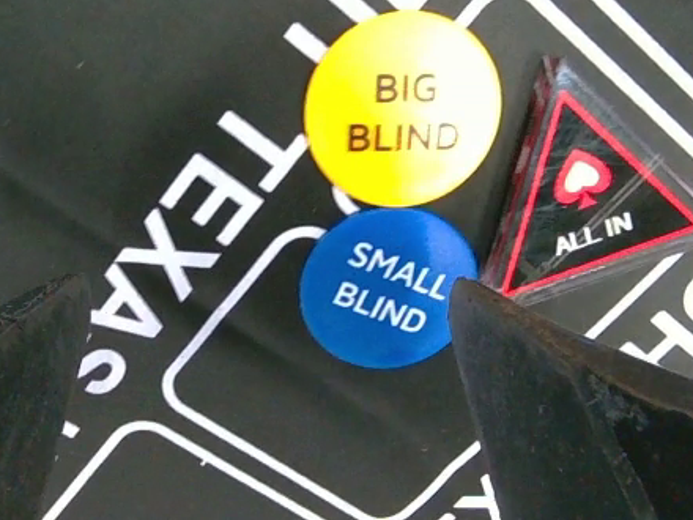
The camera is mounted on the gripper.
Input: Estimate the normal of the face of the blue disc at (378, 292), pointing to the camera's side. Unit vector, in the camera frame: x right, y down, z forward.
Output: (0.12, 0.39, -0.91)
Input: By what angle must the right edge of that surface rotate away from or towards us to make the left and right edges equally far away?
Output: turn it towards us by 10°
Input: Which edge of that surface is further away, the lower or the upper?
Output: the lower edge
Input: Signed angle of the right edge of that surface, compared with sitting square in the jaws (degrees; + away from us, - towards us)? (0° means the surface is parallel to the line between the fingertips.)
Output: 1
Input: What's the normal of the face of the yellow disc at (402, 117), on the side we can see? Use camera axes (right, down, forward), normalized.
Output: (0.15, 0.38, -0.91)
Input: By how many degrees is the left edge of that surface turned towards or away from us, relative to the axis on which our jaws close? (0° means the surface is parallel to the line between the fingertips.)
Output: towards us by 3°
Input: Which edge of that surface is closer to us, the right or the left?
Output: the left edge
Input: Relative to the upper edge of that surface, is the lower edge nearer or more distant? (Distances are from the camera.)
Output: more distant
